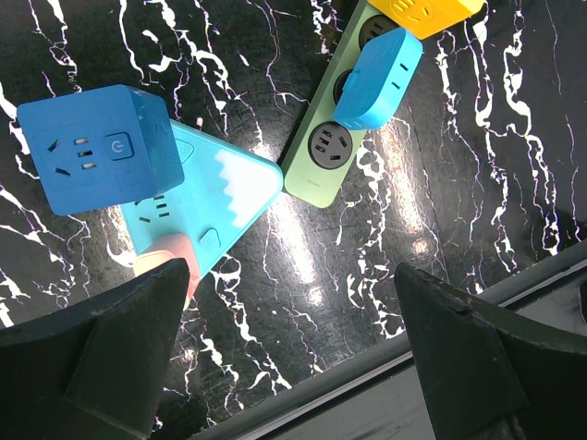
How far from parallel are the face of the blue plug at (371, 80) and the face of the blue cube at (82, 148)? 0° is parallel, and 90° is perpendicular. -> 73°
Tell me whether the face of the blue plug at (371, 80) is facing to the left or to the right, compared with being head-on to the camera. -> Left
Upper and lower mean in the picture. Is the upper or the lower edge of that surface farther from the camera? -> Upper
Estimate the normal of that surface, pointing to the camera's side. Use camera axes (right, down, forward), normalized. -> x=-0.83, y=-0.36, z=-0.42
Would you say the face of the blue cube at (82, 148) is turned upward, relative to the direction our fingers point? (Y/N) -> Y
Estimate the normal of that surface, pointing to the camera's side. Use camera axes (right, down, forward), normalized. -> x=0.05, y=0.23, z=-0.97
